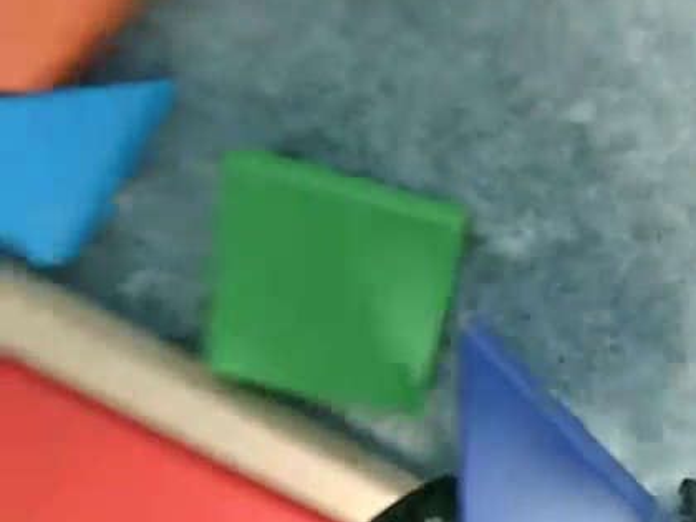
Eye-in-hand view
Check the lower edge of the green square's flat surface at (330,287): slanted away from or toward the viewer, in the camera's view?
Away from the viewer.

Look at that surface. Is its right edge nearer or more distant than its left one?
Nearer.

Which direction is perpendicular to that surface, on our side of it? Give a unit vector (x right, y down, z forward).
[-0.23, 0.26, -0.94]

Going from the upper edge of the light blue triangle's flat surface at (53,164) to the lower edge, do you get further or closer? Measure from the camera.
Further.

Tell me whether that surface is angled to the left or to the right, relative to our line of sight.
To the left.

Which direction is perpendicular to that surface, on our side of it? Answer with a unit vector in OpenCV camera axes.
[-0.21, 0.30, -0.93]

